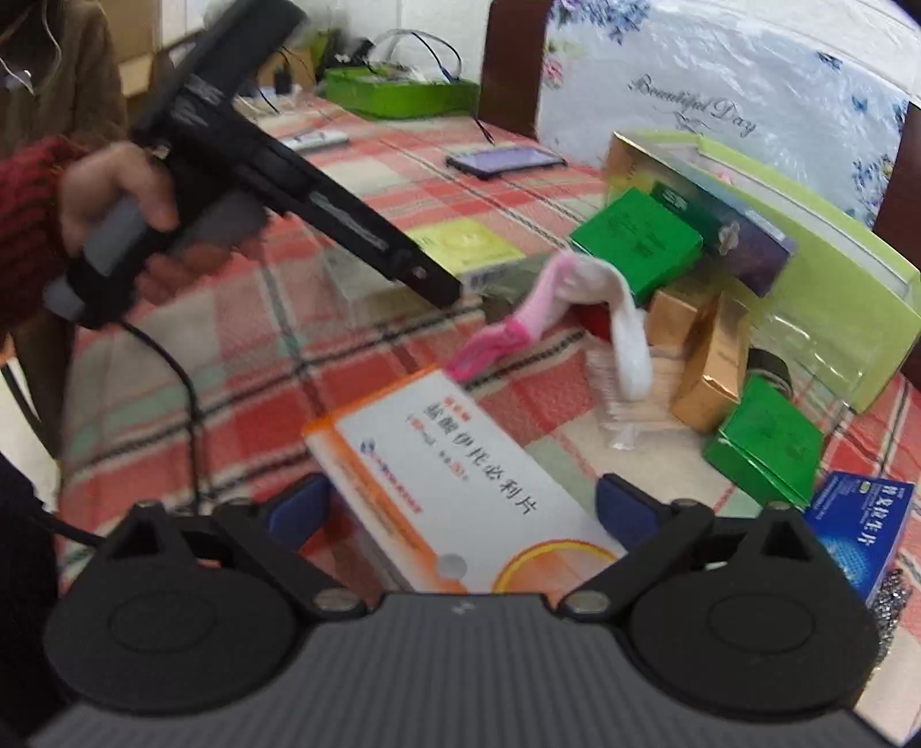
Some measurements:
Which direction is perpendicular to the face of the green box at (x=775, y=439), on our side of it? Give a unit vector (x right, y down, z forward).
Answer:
(0.11, -0.60, -0.79)
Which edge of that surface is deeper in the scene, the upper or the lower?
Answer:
upper
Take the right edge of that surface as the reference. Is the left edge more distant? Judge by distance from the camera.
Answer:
no
